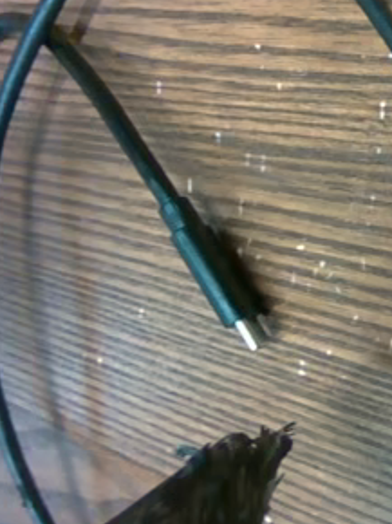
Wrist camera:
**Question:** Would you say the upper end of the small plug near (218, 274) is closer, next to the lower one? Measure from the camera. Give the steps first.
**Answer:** Ends: upper (170, 200); lower (264, 344)
Axis, lower to upper (right, down, forward): x=-0.50, y=-0.83, z=0.25
Result: Nope

